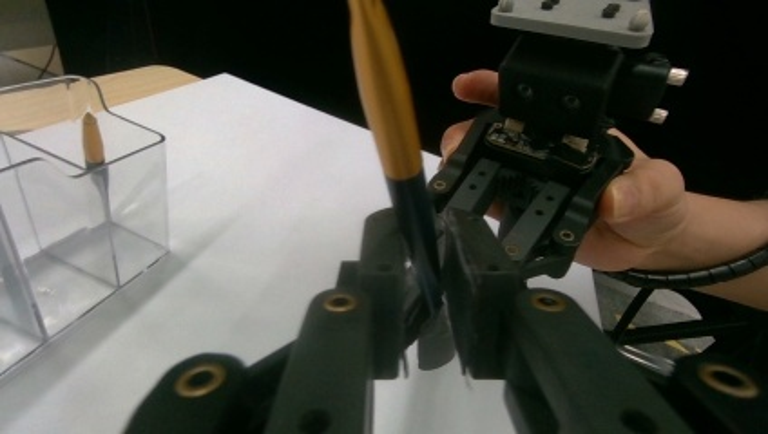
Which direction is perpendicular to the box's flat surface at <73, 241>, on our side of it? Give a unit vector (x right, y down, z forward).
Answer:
(0.90, 0.41, -0.12)
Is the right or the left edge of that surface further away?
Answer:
right
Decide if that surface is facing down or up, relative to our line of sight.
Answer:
down
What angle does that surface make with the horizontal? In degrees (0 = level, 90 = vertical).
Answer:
89 degrees
